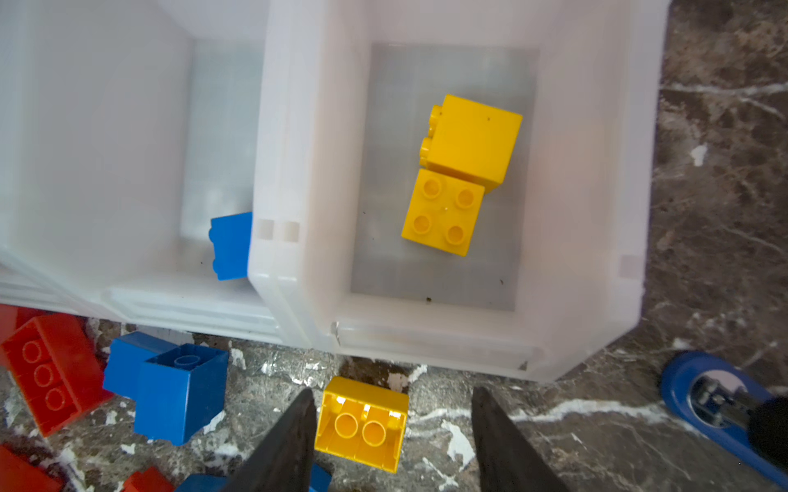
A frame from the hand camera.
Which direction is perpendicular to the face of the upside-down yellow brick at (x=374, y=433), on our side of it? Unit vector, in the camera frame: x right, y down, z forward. [-0.10, -0.06, -0.99]
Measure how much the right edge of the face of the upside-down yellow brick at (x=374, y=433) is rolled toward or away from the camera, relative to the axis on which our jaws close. Toward by 7 deg
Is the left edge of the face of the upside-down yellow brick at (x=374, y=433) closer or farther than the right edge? Farther
